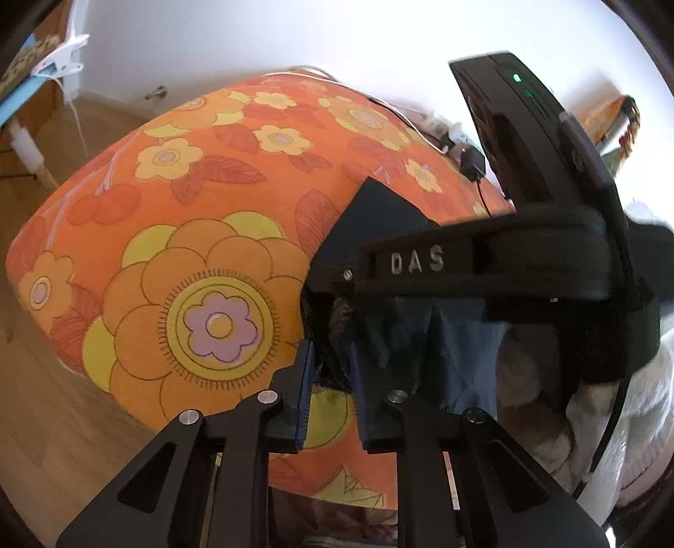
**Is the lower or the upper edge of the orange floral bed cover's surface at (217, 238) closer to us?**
Lower

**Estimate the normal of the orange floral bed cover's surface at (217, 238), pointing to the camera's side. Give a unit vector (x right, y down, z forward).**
x=0.39, y=-0.50, z=-0.77

